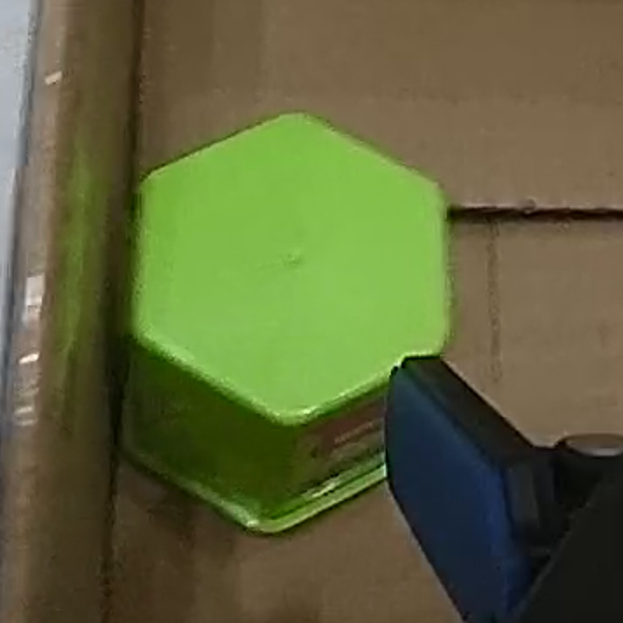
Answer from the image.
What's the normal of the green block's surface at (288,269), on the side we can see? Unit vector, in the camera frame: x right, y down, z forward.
(0.12, -0.34, -0.93)
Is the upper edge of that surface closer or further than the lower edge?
further
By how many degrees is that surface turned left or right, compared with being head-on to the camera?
right by 6°
